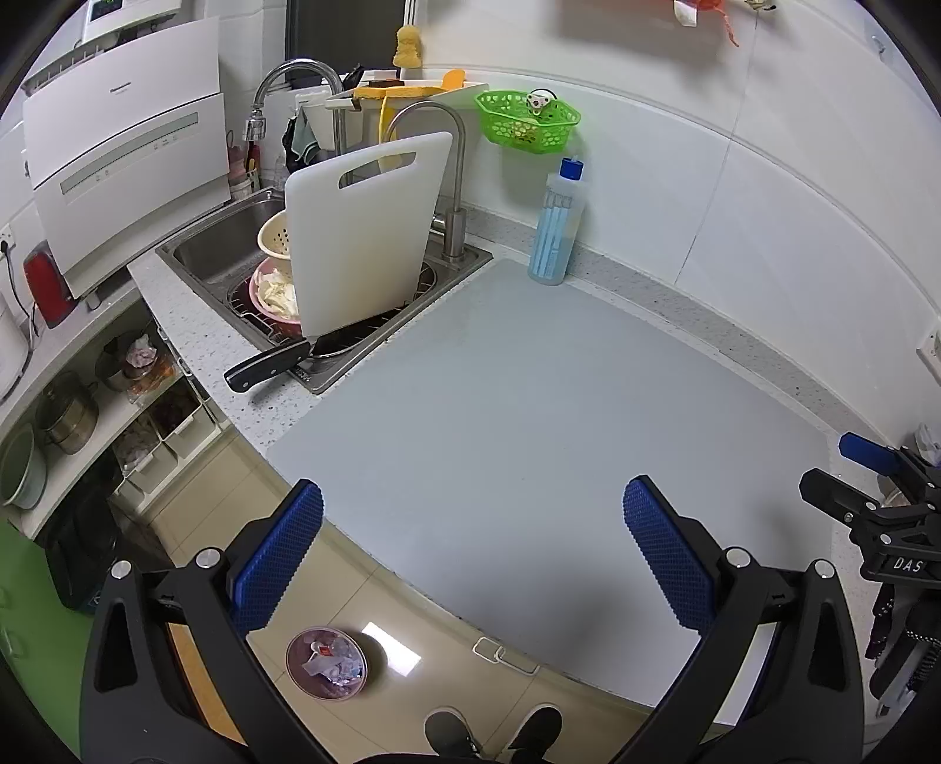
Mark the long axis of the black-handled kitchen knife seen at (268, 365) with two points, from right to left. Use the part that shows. (311, 346) and (227, 385)
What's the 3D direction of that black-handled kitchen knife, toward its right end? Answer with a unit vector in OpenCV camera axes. x=0.50, y=-0.39, z=0.77
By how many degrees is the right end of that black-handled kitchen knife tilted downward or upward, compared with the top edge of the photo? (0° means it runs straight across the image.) 25 degrees up
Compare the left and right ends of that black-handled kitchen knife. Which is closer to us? Left
